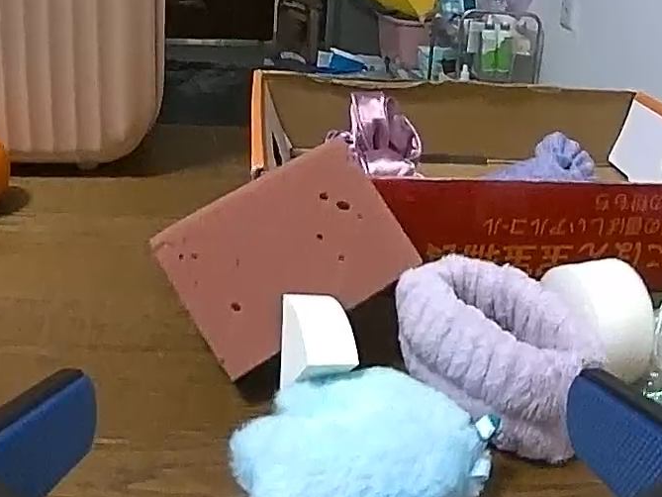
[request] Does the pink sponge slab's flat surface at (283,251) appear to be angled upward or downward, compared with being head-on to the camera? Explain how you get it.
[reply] Normal (right, down, forward): (0.18, -0.21, -0.96)
Result: Upward
